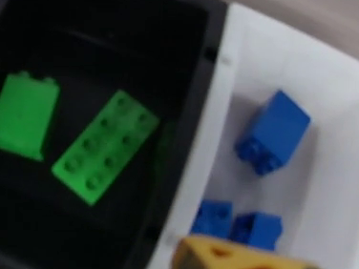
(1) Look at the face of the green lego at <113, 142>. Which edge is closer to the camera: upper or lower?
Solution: Lower
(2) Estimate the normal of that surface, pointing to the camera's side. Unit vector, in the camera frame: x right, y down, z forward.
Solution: [0.24, -0.20, -0.95]
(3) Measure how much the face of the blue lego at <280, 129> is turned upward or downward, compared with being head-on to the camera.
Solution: Up by 17 degrees
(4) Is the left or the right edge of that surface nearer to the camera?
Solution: Left
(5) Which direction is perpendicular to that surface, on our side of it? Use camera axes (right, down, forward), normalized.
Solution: [0.23, -0.25, -0.94]
